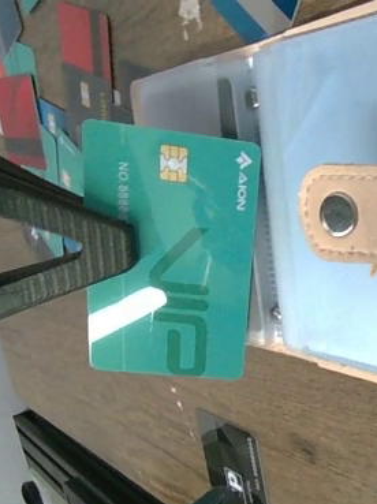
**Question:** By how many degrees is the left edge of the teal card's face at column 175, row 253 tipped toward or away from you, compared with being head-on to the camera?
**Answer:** 16 deg away

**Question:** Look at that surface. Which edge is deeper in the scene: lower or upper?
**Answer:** lower

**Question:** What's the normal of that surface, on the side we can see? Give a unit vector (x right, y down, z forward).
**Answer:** (-0.24, 0.24, -0.94)

